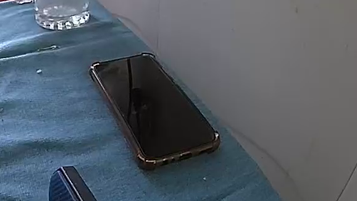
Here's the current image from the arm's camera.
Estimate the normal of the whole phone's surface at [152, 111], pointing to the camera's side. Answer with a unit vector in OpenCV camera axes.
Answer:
[0.09, -0.81, -0.58]
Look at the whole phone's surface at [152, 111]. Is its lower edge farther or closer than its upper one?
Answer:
closer
